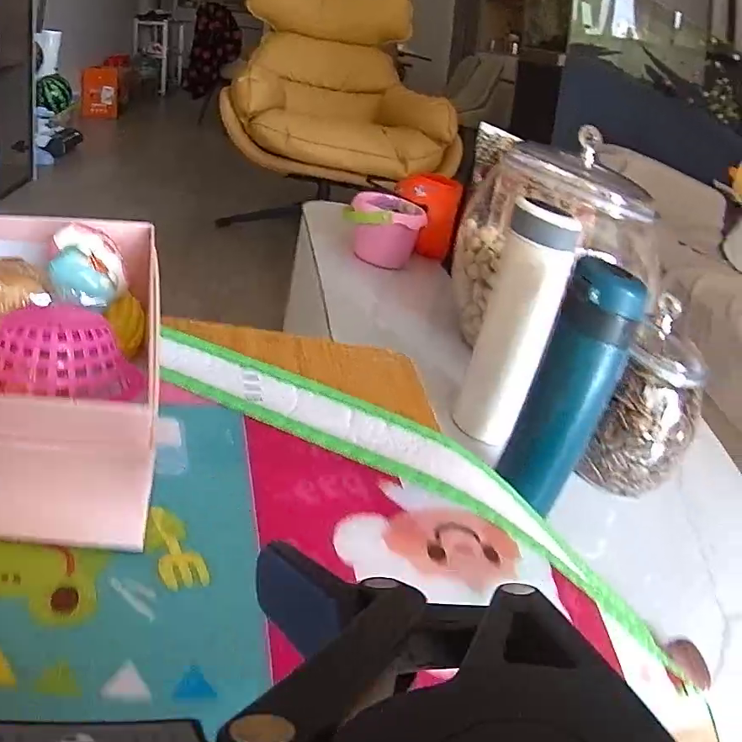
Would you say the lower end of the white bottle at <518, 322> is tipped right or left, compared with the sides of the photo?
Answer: left
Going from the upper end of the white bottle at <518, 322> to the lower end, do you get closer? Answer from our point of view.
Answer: no
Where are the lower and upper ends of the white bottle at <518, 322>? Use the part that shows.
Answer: <473, 438> and <553, 204>
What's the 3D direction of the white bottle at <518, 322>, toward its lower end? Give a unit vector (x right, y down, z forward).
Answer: x=-0.26, y=0.85, z=0.46
